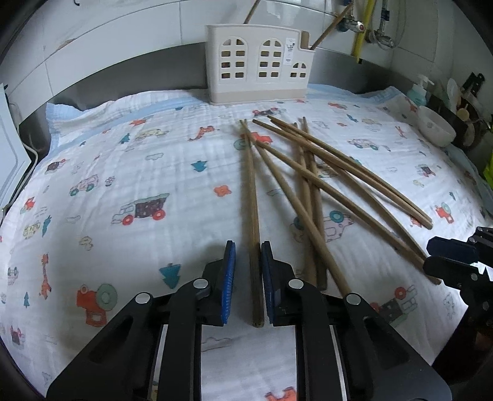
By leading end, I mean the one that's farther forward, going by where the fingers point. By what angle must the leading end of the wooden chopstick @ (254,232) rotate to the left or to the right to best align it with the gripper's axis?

Turn it 2 degrees to the right.

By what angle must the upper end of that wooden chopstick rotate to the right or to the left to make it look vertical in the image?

Turn it 3 degrees to the right.

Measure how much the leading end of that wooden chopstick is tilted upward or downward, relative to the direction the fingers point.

35 degrees upward.

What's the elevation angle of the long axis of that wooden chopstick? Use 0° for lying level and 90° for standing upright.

1 degree.

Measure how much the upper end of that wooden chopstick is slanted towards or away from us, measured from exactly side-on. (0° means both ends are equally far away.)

39 degrees away from us.

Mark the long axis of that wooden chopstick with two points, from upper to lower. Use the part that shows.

(248,136) and (258,327)

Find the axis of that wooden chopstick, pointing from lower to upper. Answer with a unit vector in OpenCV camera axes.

[-0.02, -0.78, 0.63]

